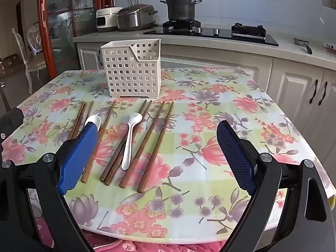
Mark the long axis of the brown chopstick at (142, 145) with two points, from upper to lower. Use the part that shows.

(164, 102) and (121, 187)

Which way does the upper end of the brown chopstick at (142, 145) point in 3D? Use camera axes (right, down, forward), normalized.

x=0.22, y=-0.62, z=0.75

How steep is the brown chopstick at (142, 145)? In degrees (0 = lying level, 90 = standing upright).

0 degrees

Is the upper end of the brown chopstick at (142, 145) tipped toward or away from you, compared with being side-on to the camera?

away

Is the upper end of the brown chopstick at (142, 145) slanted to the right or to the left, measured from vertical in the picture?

right

